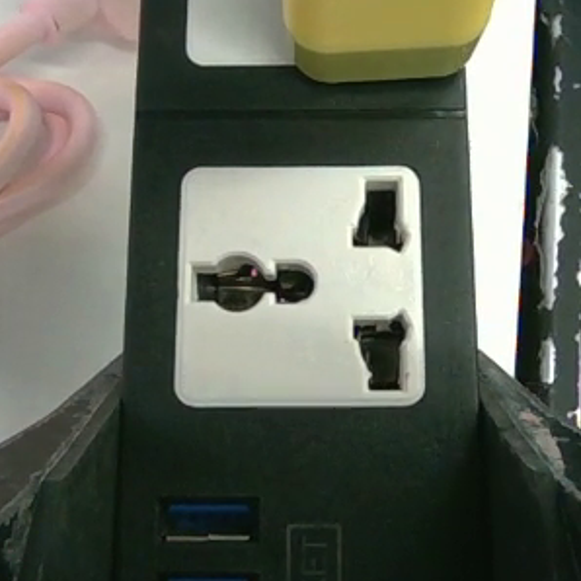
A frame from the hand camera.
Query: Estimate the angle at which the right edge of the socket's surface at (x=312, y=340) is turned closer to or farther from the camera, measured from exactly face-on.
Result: Closer by 1 degree.
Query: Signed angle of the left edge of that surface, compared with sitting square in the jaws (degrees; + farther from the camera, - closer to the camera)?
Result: 1
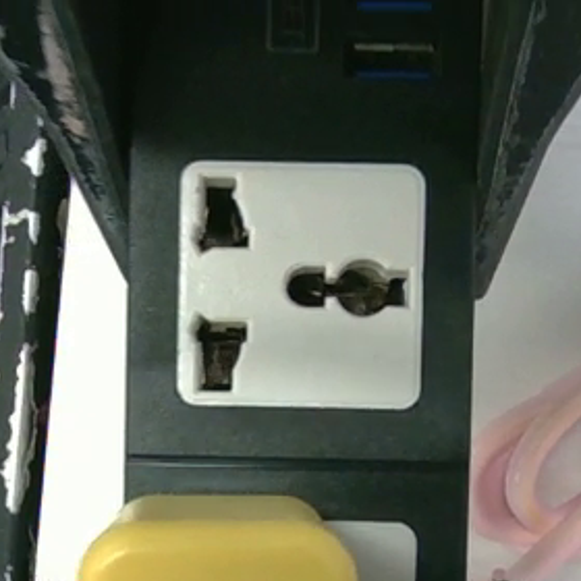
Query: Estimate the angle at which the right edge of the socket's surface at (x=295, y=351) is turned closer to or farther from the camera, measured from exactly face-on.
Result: Closer by 1 degree.
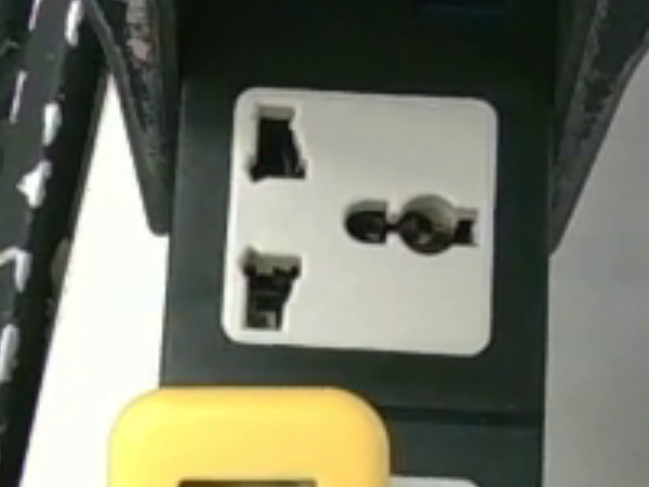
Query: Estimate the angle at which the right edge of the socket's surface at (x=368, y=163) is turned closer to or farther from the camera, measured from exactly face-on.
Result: Farther by 3 degrees.
